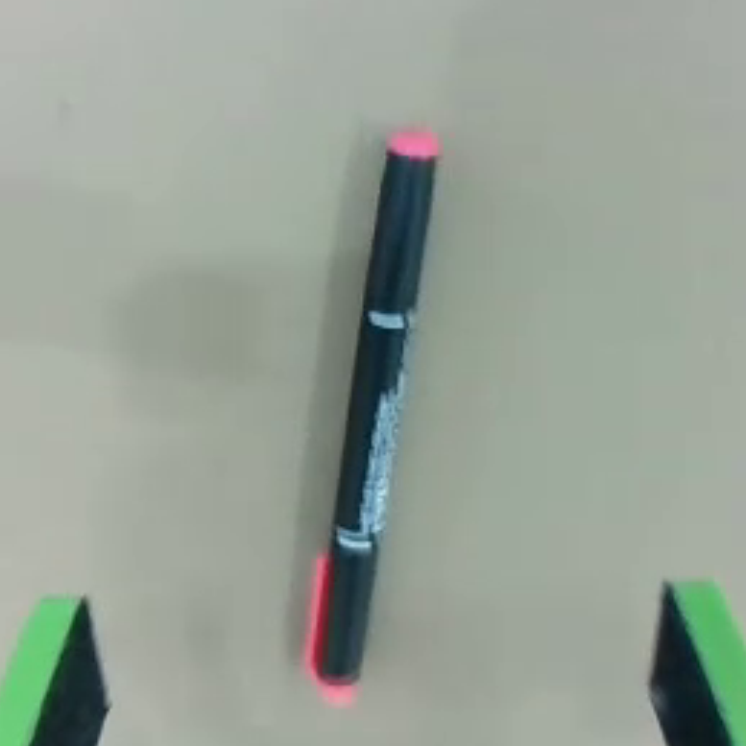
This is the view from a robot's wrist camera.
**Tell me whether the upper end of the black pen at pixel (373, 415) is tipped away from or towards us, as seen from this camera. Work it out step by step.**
Ends: upper (417, 130); lower (326, 699)
Axis, lower to upper (right, down, forward): x=0.14, y=-0.88, z=-0.46
Result: towards

